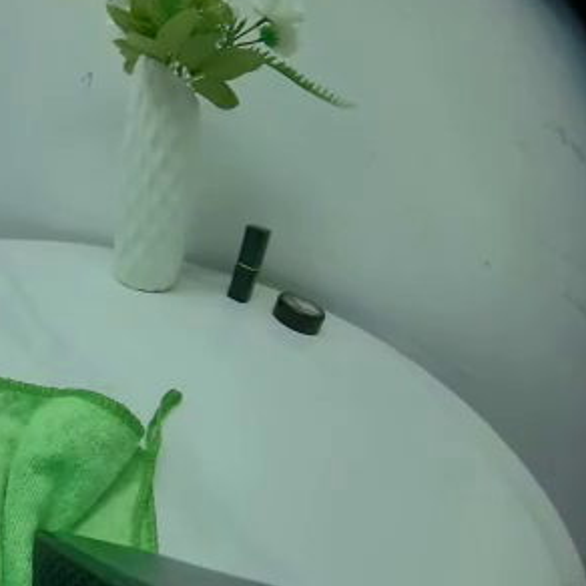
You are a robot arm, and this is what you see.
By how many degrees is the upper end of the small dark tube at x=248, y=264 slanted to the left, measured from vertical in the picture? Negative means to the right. -17
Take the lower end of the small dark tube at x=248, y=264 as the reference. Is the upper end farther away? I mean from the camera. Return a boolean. false
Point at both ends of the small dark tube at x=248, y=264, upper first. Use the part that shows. x=259, y=226 and x=236, y=300
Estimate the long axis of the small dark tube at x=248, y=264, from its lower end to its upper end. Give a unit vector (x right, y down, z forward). x=0.37, y=-0.89, z=-0.27
